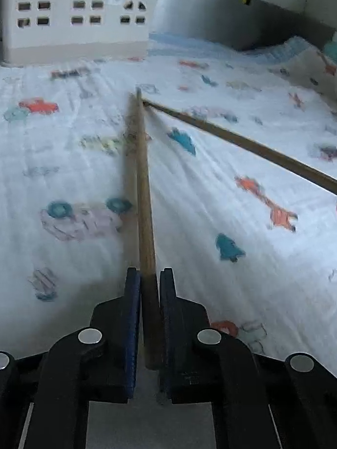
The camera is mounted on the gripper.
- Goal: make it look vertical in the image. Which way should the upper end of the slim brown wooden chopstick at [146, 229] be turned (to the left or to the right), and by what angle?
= turn it right by 4°
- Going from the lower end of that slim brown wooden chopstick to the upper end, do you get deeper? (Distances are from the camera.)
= yes
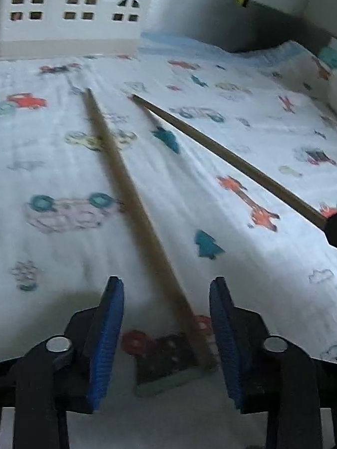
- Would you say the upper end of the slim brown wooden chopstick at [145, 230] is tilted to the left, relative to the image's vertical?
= yes
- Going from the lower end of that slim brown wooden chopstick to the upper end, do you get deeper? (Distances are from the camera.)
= yes
